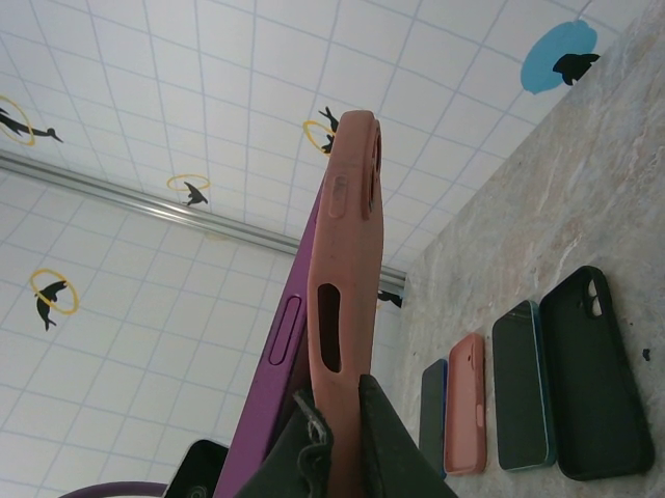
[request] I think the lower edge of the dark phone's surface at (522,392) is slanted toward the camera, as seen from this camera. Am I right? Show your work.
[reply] Normal (right, down, forward): x=-0.96, y=-0.27, z=-0.08
Result: yep
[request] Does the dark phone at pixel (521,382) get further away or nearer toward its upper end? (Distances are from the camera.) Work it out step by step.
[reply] Ends: upper (515,301); lower (527,473)
Axis, lower to upper (right, down, forward): x=0.18, y=-0.81, z=0.56
Result: further away
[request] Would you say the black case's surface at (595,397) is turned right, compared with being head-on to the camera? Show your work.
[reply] Normal (right, down, forward): x=-0.96, y=-0.28, z=-0.05
Result: nope
